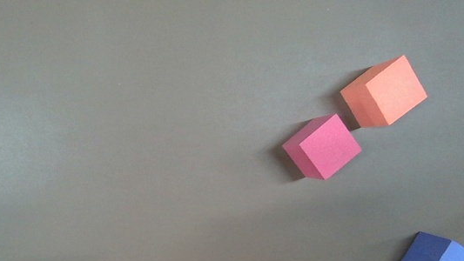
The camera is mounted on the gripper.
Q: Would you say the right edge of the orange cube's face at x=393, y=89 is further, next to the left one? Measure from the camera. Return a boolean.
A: True
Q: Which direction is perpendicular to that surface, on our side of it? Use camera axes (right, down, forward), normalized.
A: [0.22, -0.07, -0.97]
